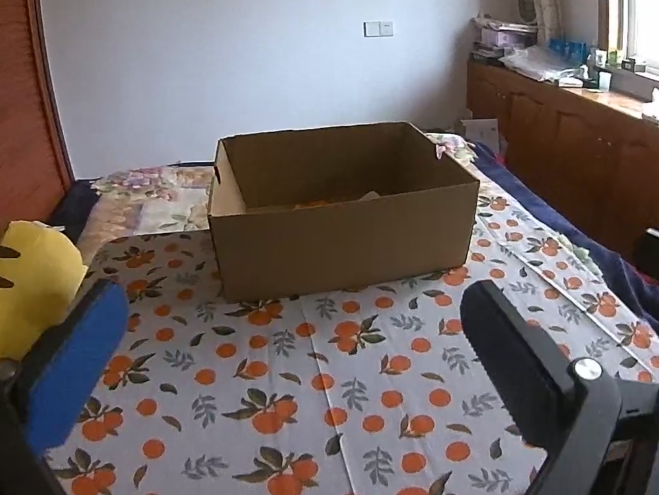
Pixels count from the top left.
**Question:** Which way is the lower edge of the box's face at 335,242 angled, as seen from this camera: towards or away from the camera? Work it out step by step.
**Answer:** Normal (right, down, forward): (0.20, 0.61, -0.77)
Result: Away.

